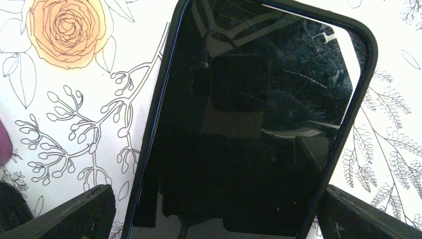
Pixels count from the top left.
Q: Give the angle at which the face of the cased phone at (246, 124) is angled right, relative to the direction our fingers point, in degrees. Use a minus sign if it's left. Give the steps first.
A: Normal (right, down, forward): x=-0.09, y=0.14, z=-0.99
Fingers: x=0.02, y=-0.42, z=0.91
Result: -4
